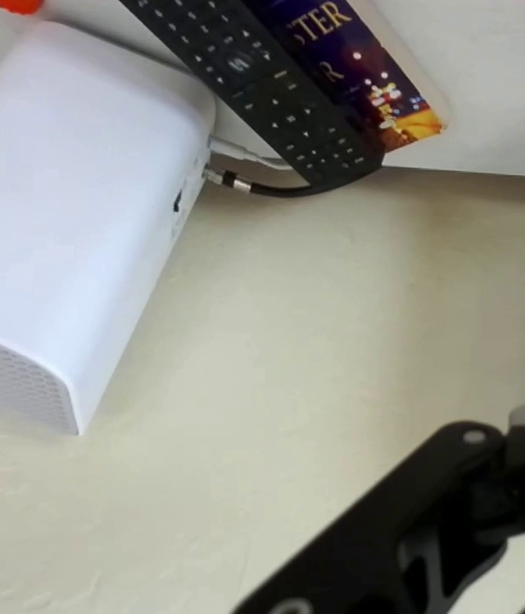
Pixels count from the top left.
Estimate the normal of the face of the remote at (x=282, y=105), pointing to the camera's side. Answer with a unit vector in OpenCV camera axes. x=-0.24, y=0.81, z=-0.53
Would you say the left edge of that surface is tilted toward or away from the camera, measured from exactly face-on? Away
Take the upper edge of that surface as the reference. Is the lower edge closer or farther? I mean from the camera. Farther
